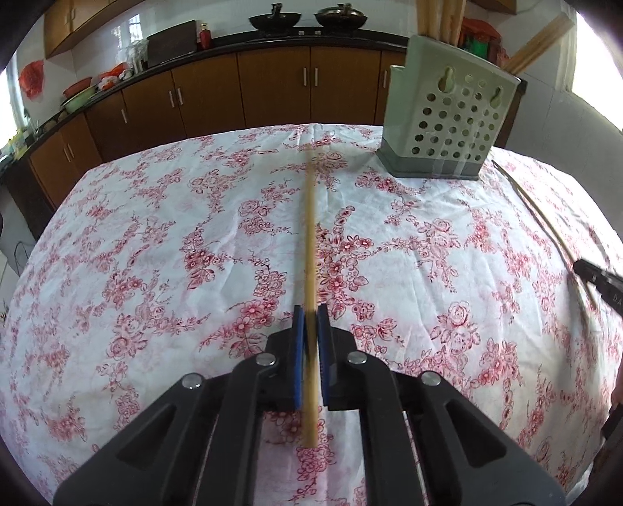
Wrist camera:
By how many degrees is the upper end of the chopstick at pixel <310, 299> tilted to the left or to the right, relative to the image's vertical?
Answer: 0°.
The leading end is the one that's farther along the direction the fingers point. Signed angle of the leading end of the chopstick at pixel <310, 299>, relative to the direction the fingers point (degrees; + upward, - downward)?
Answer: 35
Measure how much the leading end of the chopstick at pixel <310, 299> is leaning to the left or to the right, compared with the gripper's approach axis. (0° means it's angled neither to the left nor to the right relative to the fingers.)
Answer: 0°.
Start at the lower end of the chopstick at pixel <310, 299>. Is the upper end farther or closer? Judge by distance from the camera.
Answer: Farther.
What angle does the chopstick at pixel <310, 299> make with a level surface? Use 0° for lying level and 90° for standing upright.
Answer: 1°.
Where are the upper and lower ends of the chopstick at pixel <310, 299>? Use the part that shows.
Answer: <310, 148> and <311, 447>
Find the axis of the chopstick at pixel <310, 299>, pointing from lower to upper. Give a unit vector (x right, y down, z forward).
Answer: [0.00, -0.77, 0.64]
